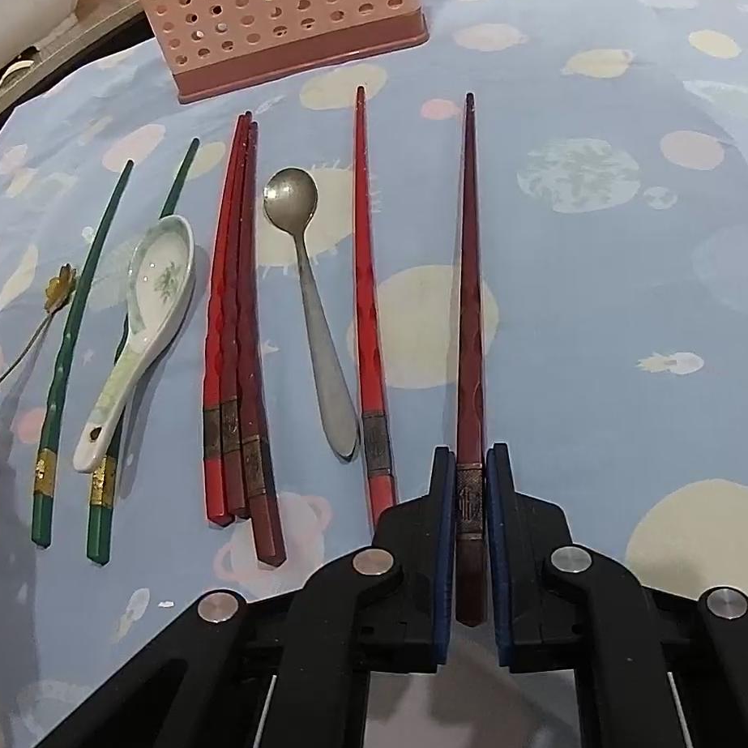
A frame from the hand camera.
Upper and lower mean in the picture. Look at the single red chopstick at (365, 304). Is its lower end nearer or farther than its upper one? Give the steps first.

Ends: lower (384, 523); upper (360, 86)
Axis, upper to lower (right, down, forward): x=0.07, y=0.86, z=-0.51
Result: nearer

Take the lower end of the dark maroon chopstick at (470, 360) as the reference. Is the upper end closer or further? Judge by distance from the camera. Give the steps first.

Ends: upper (468, 93); lower (472, 626)
Axis, lower to upper (right, down, forward): x=0.10, y=-0.83, z=0.54
Result: further

